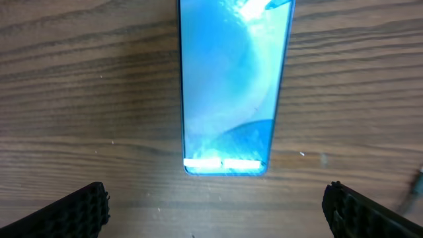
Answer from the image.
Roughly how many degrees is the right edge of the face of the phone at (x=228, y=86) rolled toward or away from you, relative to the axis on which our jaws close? 0 degrees.
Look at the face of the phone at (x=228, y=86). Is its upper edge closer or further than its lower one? Closer.
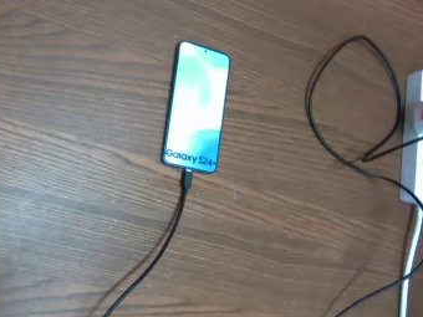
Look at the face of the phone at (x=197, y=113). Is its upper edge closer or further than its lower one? Further.
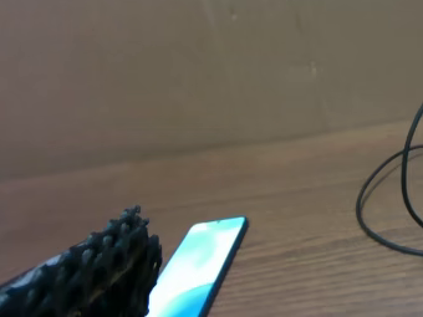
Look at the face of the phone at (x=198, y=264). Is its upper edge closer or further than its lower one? Further.
